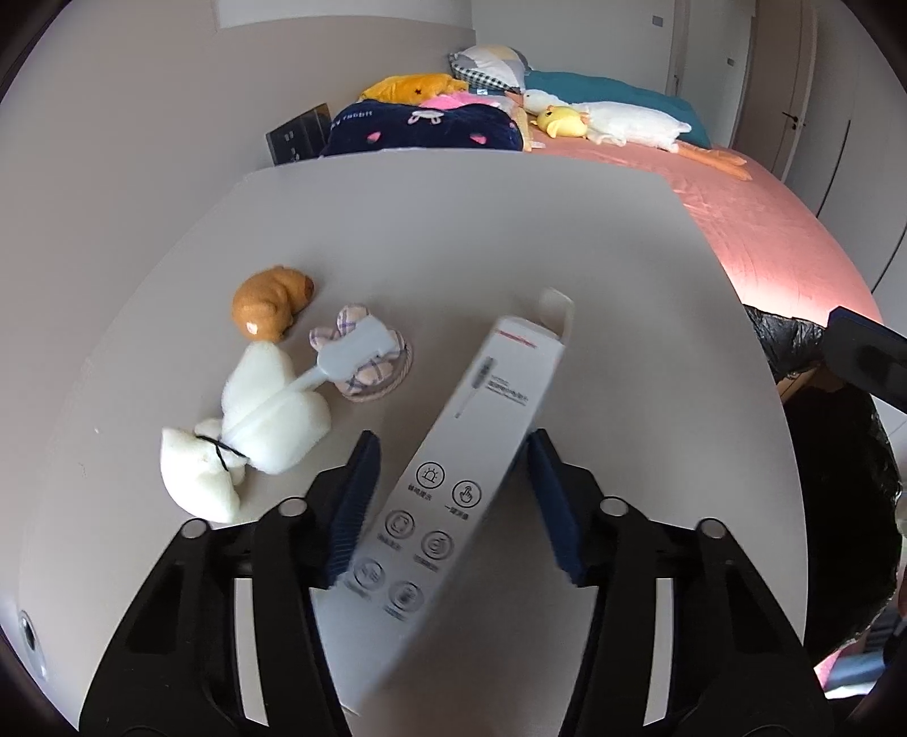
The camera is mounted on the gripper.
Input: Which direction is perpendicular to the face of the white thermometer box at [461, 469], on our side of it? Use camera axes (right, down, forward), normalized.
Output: x=-0.03, y=-0.56, z=-0.83
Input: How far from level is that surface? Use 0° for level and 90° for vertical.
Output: 2 deg
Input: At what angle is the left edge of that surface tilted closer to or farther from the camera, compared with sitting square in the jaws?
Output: farther from the camera by 2 deg
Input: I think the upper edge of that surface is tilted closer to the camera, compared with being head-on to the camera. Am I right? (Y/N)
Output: N
